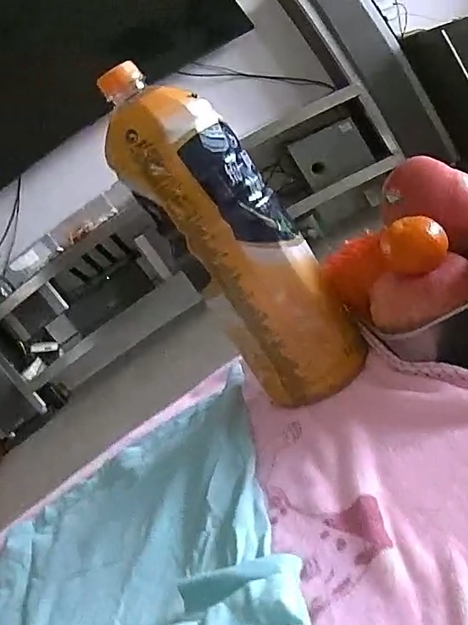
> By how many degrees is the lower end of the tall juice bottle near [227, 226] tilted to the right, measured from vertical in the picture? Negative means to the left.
32
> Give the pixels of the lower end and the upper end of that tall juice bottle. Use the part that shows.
[327, 396] and [118, 65]
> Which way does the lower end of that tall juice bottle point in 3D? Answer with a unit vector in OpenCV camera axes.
x=0.51, y=0.83, z=0.24
